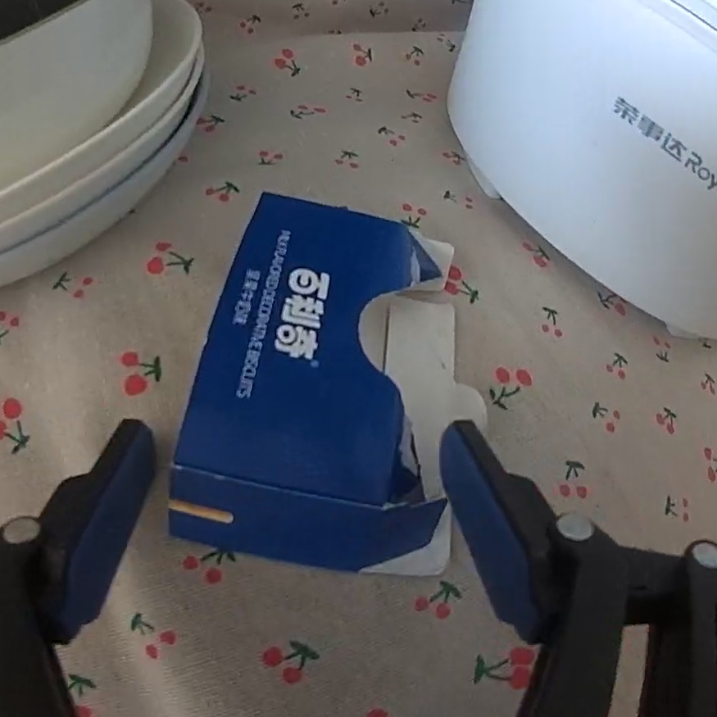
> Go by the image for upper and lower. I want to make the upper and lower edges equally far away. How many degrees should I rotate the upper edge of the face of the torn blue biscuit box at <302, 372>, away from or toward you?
turn it toward me by 29 deg
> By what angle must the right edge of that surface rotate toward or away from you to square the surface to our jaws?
turn it toward me by 8 deg
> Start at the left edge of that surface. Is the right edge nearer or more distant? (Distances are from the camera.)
more distant
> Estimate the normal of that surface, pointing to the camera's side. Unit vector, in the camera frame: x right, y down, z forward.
x=0.25, y=-0.50, z=-0.83
